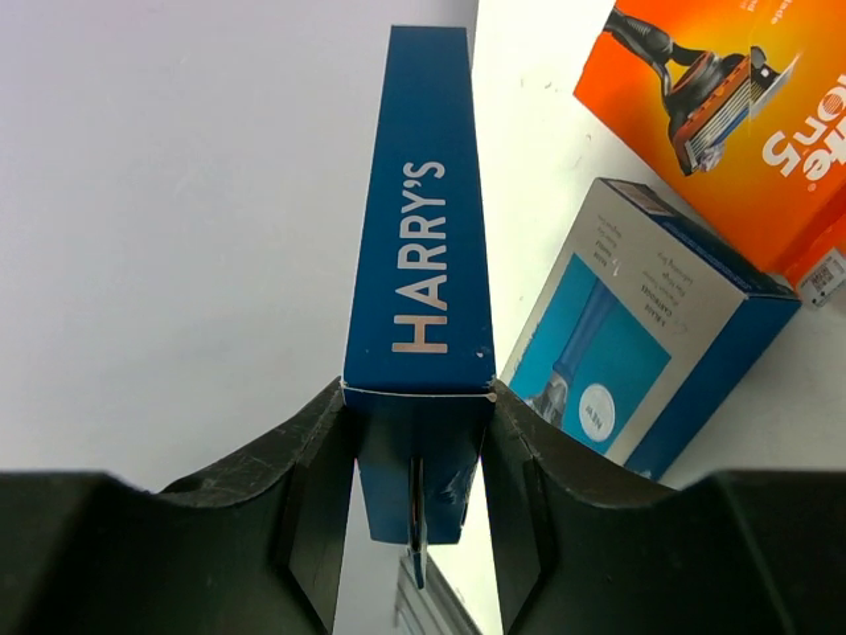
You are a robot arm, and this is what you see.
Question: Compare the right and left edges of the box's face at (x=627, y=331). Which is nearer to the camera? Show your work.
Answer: Normal (right, down, forward): [-0.93, -0.04, -0.37]
Result: The right edge.

